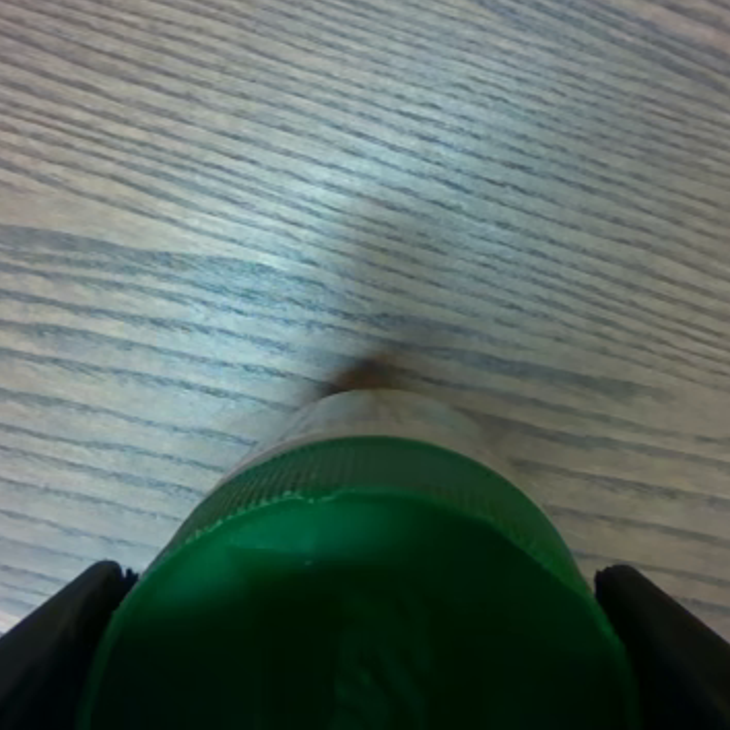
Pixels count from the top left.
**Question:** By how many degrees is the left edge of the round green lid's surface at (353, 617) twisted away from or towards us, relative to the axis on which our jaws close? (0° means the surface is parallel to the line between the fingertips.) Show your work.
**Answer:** Normal (right, down, forward): [0.00, 0.10, -1.00]
Line between the fingertips: [1.00, 0.01, -0.03]
Result: 2° towards.

